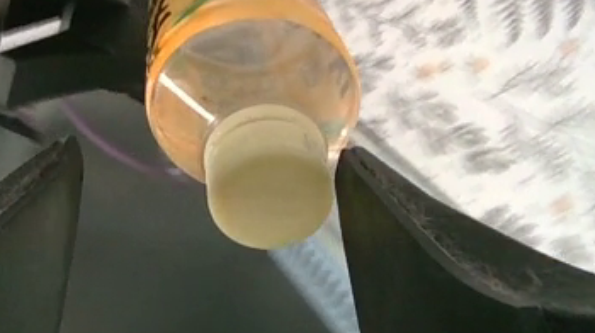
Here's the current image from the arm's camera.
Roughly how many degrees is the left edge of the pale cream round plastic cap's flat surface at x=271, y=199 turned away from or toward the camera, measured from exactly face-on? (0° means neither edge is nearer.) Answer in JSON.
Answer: {"direction": "toward", "degrees": 4}
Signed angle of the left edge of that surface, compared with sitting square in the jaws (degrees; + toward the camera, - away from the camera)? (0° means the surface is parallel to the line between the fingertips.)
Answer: 0
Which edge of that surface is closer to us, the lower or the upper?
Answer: Upper.
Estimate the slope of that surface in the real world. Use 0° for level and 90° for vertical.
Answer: 52 degrees.
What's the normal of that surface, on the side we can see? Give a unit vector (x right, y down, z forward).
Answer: x=0.11, y=0.38, z=-0.92
